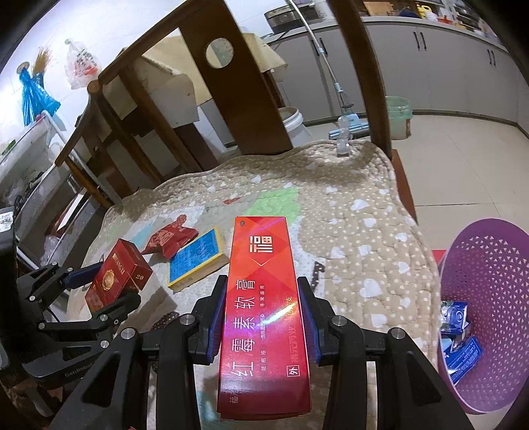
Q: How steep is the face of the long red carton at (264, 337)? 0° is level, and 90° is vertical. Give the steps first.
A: Normal (right, down, forward): x=0.02, y=-0.82, z=-0.57
Up: x=-0.44, y=-0.67, z=-0.59
Result: 28°
